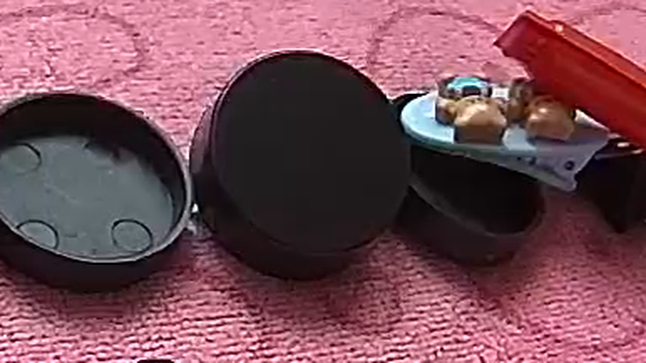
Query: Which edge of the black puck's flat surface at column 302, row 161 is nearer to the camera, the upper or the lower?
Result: lower
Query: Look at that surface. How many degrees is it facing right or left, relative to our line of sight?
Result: right by 20 degrees
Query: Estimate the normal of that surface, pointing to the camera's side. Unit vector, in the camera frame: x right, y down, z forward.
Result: [0.33, -0.39, -0.86]
